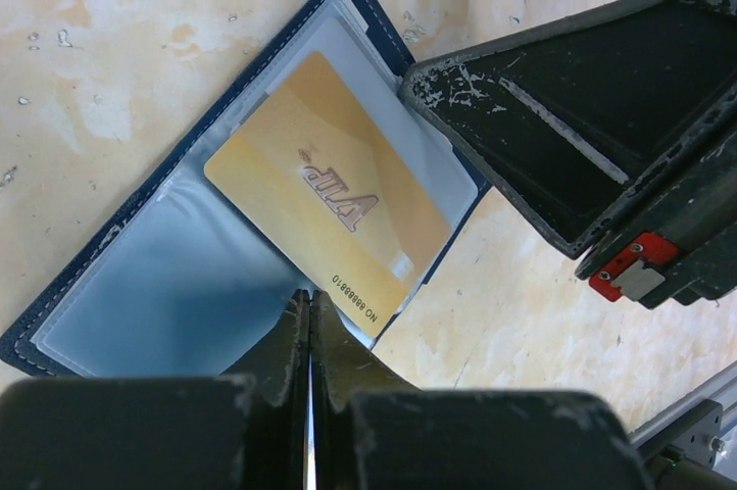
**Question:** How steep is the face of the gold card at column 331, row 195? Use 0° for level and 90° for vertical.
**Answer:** 4°.

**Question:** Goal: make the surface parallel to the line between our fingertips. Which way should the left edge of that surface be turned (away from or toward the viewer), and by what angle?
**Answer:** Turn it 27° away from the viewer.

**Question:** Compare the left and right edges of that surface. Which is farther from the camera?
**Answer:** The right edge.

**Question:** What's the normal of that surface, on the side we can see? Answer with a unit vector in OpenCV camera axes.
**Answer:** (0.57, 0.13, -0.81)

